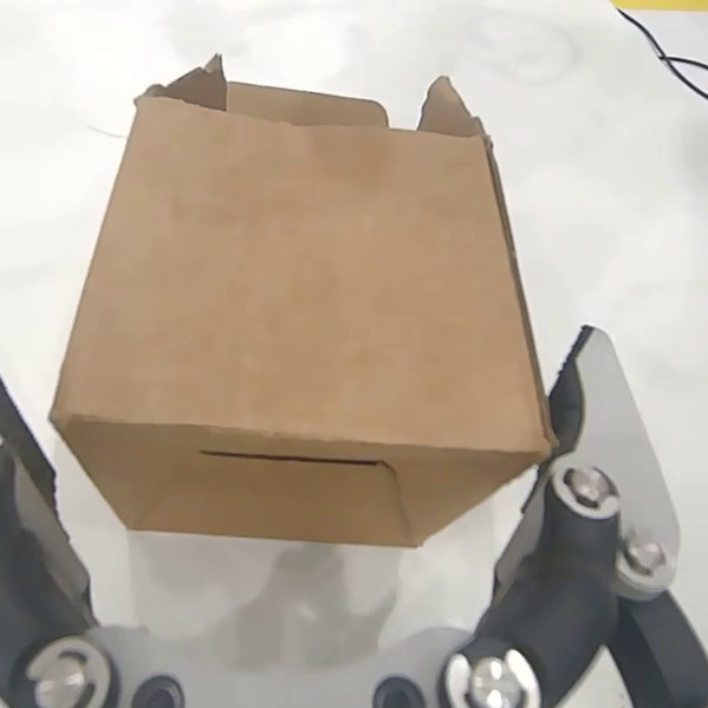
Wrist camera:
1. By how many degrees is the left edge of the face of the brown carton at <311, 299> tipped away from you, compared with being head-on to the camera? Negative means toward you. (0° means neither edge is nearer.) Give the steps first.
Normal (right, down, forward): [0.13, -0.50, -0.86]
Result: -5
